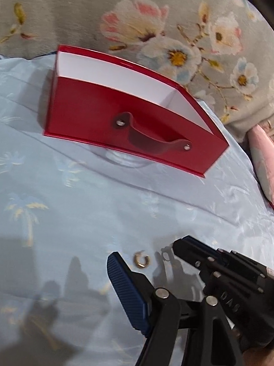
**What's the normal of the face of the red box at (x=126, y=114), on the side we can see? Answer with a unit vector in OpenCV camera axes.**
(0.19, 0.78, -0.60)

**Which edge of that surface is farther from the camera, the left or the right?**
right

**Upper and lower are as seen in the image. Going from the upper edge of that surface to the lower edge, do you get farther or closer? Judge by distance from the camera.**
farther

